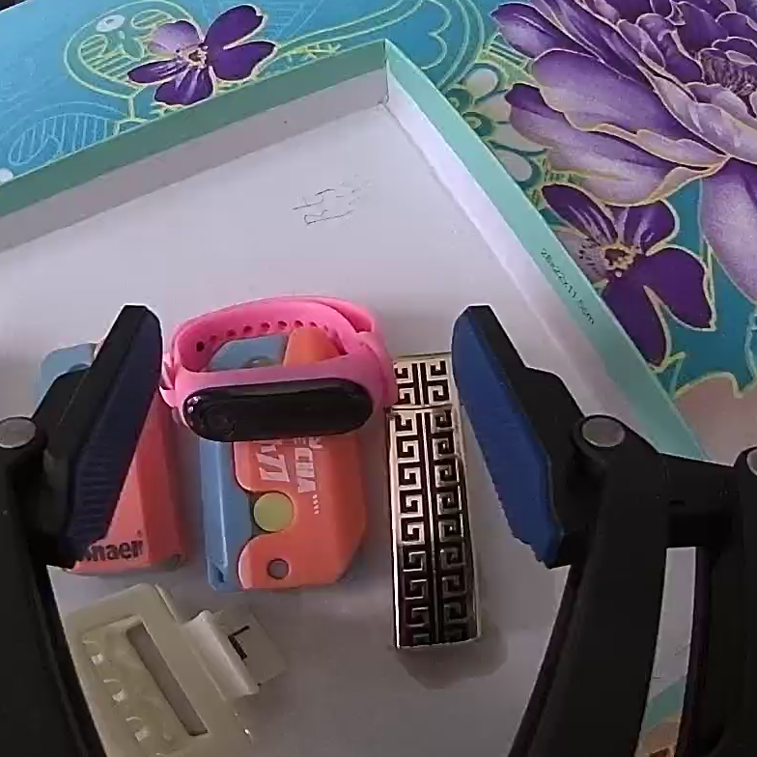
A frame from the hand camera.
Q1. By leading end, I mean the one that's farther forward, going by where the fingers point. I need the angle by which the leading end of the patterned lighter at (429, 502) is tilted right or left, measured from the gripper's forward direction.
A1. 1 degree right

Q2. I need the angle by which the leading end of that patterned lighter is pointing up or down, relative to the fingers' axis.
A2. 36 degrees up

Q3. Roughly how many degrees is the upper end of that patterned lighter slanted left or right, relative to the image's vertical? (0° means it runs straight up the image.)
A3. 2 degrees left

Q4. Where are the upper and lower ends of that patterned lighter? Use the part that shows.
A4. (421, 355) and (432, 646)

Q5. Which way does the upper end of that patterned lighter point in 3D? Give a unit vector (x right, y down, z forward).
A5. x=-0.04, y=-0.95, z=0.32

